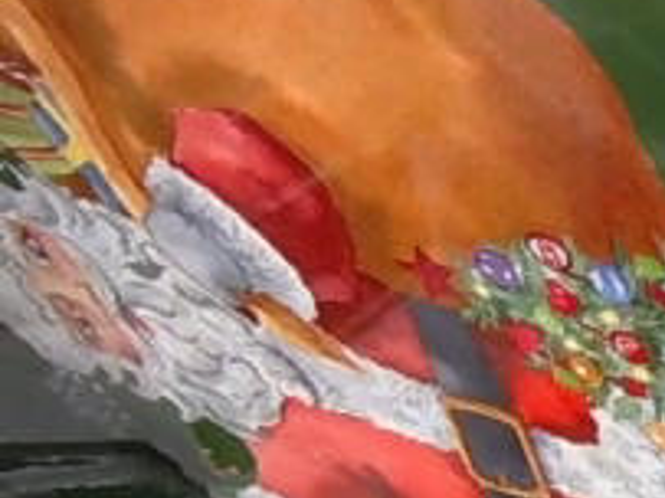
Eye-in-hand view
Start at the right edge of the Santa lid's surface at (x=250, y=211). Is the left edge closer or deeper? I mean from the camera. deeper
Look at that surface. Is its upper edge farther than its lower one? no
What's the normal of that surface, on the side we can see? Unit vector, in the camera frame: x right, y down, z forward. x=-0.62, y=0.58, z=-0.53
